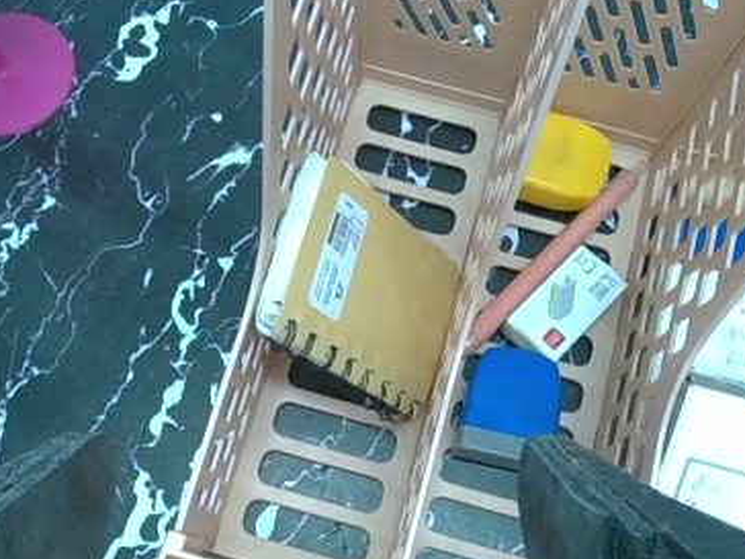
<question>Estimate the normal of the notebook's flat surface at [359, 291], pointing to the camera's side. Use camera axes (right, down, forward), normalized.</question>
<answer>(0.75, -0.04, -0.66)</answer>
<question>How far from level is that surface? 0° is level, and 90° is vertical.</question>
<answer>49°</answer>
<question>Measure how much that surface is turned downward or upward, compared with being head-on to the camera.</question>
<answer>Up by 3°</answer>
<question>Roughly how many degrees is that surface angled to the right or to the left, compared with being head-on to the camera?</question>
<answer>Right by 48°</answer>
